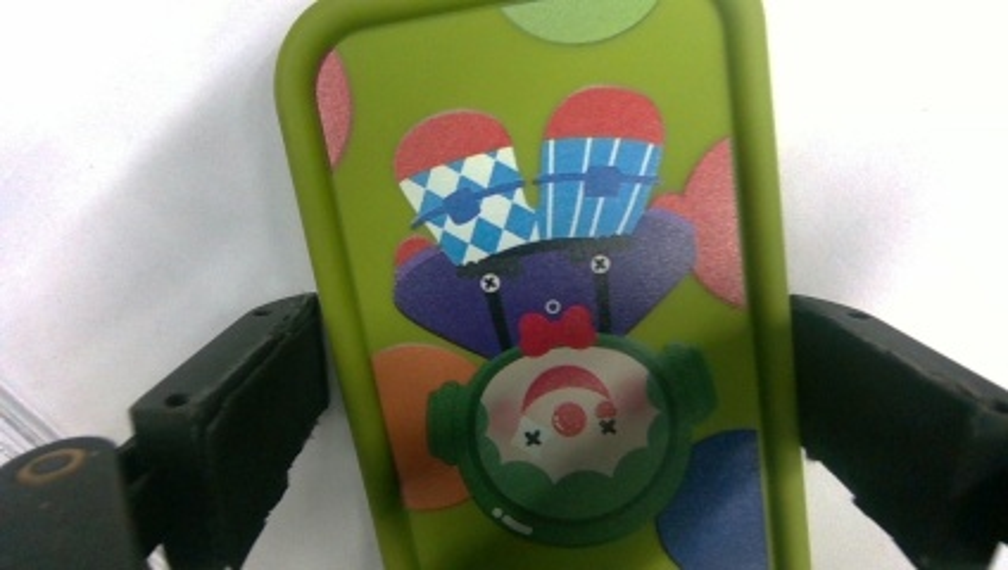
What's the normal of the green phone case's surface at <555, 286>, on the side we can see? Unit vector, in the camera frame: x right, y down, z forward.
[-0.02, 0.16, -0.99]
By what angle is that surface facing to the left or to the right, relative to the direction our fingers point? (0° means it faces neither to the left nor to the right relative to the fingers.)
1 degree left
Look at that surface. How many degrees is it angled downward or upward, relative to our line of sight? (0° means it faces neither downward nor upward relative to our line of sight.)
9 degrees down
